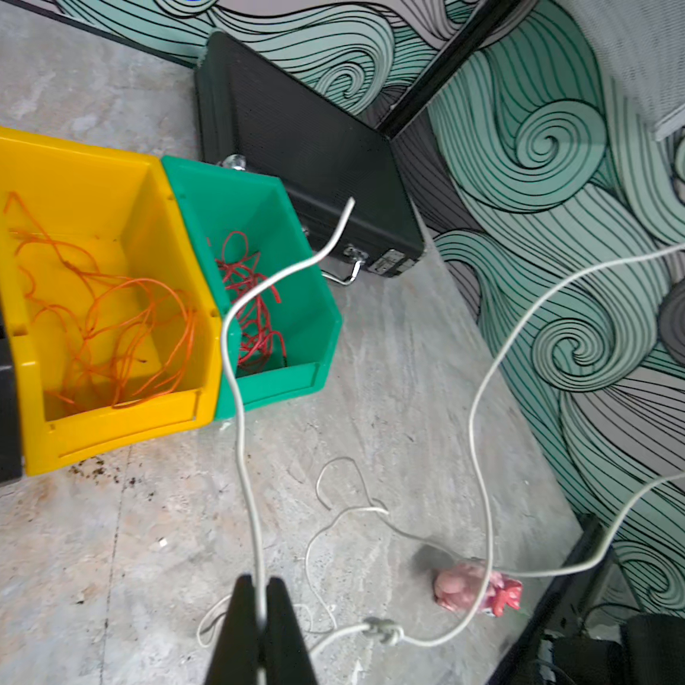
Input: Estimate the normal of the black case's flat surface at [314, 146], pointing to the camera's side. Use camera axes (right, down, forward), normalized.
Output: [0.68, -0.43, -0.60]
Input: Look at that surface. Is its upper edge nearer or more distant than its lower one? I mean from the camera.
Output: more distant
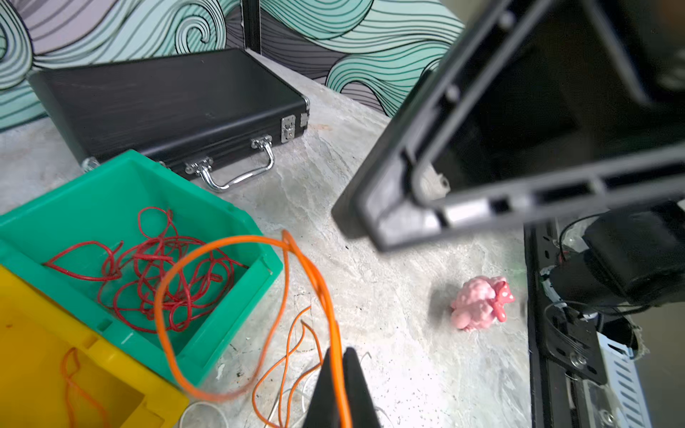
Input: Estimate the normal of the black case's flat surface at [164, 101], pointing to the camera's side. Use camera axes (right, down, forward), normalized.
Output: [0.22, -0.63, -0.75]
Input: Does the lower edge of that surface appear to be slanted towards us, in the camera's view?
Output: yes
